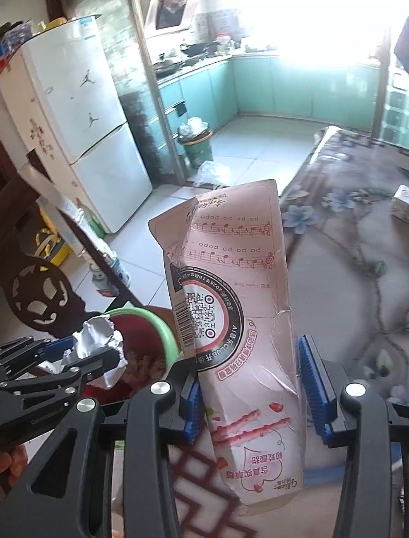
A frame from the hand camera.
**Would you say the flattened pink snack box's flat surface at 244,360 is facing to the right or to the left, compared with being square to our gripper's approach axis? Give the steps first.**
Normal (right, down, forward): (0.01, -0.27, -0.96)
Fingers: (0.20, -0.22, 0.96)
Result: right

